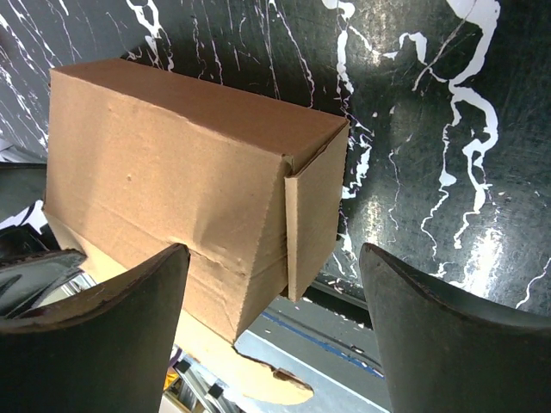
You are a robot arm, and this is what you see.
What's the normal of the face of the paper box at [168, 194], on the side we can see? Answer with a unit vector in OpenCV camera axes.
(-0.54, 0.16, -0.82)

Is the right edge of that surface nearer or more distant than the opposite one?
nearer

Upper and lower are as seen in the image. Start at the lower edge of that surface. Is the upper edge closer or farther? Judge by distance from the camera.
closer

